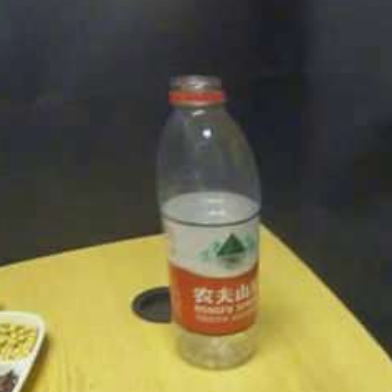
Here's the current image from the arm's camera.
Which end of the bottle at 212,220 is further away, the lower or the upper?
lower
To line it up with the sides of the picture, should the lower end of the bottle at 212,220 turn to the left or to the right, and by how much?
turn it 3 degrees left
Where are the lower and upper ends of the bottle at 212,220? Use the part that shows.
213,368 and 199,76
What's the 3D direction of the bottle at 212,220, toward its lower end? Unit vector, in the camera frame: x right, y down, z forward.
(0.03, 0.98, 0.19)
